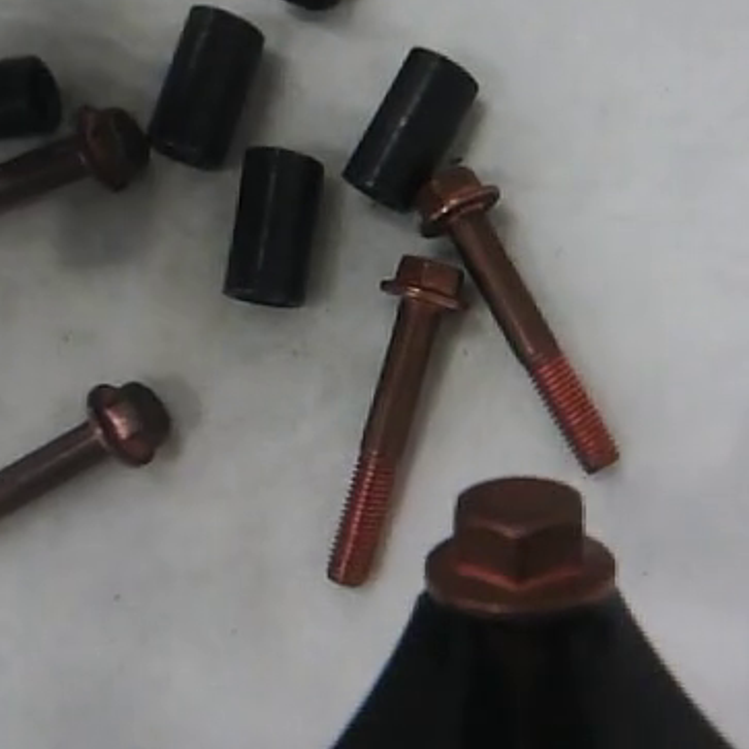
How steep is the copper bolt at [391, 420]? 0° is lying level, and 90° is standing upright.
1°
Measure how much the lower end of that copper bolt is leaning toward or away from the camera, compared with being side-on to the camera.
Away from the camera by 4°
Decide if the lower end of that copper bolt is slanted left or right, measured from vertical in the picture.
Left
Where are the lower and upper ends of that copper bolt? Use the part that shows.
[345, 586] and [434, 260]
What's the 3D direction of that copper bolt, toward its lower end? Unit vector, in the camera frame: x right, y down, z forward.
x=-0.26, y=0.97, z=0.02
